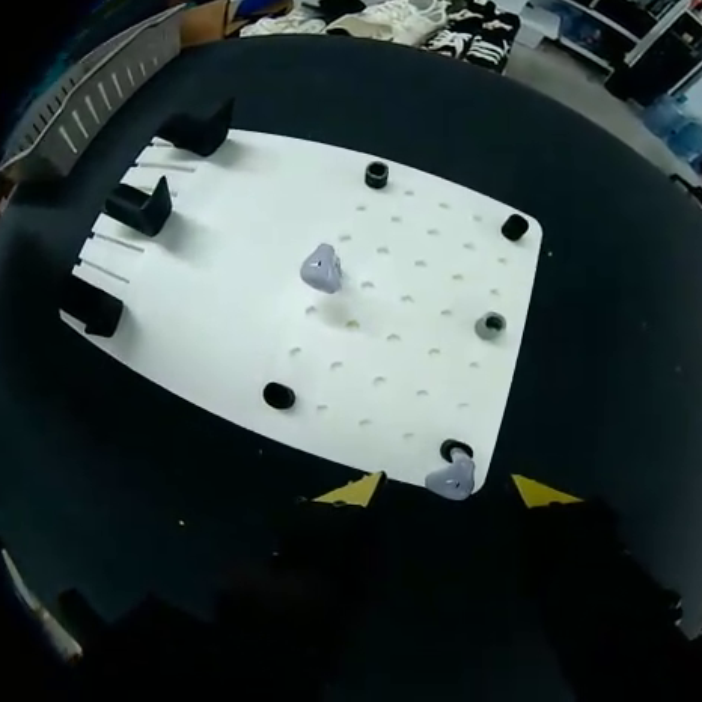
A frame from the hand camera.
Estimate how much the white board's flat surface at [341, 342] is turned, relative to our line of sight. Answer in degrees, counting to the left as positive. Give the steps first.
Normal (right, down, forward): (-0.05, -0.17, -0.99)
Result: 4
